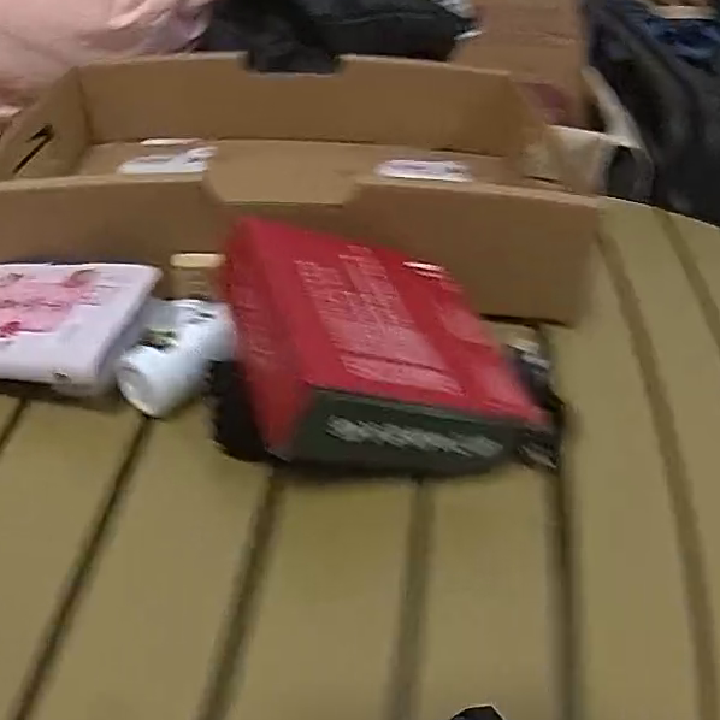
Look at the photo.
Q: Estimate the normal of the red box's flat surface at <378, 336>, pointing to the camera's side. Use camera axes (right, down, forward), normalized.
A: (0.43, -0.73, -0.53)
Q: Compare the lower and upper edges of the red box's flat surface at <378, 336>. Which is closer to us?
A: lower
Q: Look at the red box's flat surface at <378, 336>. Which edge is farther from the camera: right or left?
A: right
